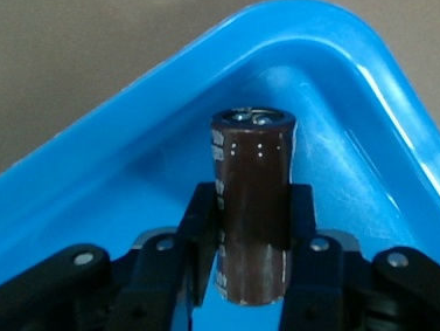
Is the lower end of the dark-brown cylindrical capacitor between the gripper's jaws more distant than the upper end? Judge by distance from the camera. yes
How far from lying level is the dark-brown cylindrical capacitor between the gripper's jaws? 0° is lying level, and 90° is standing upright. 3 deg
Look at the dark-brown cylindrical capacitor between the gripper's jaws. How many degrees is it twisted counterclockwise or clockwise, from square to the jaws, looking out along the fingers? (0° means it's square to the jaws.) 2 deg clockwise
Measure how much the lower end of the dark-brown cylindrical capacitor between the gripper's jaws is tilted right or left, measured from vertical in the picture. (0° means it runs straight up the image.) 0 deg
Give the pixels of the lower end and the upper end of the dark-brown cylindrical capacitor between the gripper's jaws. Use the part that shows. x=255, y=304 and x=256, y=108
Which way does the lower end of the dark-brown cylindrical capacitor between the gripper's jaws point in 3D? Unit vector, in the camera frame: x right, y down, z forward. (0.02, 0.92, 0.38)
